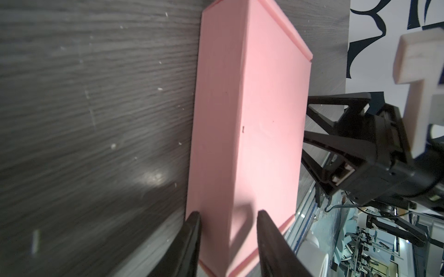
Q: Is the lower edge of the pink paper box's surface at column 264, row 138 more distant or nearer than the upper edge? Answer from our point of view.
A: More distant
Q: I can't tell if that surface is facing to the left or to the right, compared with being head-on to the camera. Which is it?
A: To the right
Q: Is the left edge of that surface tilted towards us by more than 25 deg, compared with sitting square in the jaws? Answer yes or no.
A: Yes
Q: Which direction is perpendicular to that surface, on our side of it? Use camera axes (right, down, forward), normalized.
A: x=0.69, y=0.10, z=-0.72
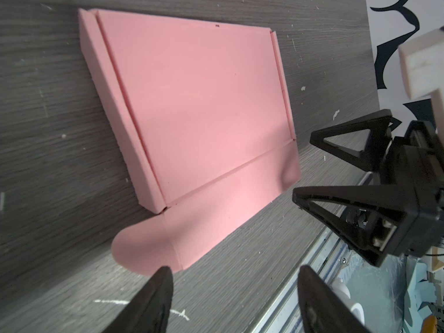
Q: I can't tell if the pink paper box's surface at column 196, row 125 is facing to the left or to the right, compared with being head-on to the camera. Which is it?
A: To the right
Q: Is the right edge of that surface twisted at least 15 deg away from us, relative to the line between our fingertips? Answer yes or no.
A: Yes
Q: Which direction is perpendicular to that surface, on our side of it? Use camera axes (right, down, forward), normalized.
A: x=0.59, y=-0.02, z=-0.81
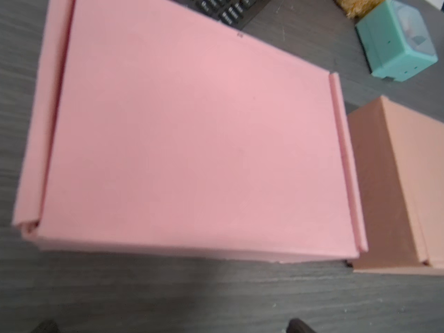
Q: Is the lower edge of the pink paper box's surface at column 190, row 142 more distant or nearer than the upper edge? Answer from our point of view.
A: Nearer
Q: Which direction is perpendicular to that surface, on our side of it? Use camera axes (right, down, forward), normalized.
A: x=0.54, y=-0.33, z=-0.77
